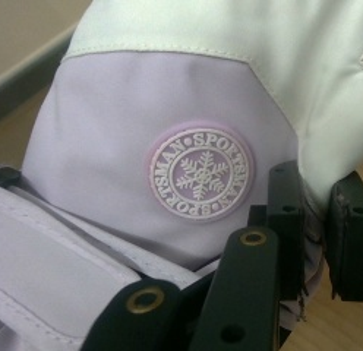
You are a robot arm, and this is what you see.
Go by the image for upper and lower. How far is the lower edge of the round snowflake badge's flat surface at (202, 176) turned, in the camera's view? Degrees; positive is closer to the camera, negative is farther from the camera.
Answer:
-15
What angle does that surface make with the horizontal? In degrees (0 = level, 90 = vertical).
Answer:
48°
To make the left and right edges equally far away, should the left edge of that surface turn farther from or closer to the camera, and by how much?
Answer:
turn it 2° closer to the camera
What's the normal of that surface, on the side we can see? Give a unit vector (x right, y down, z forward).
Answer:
x=-0.09, y=0.26, z=-0.96
